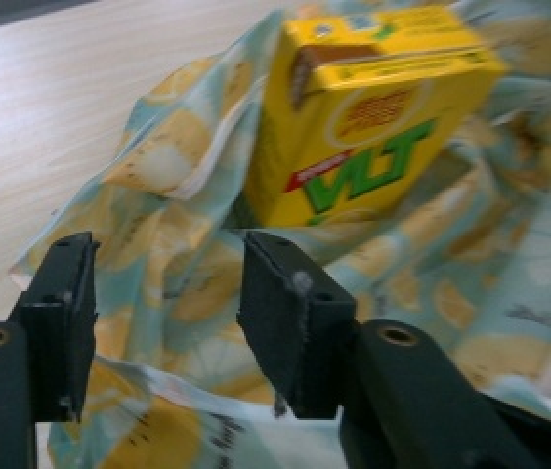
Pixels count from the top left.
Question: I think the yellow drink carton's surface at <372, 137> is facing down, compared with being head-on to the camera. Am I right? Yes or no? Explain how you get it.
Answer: Normal (right, down, forward): x=0.34, y=0.81, z=-0.48
Result: Yes.

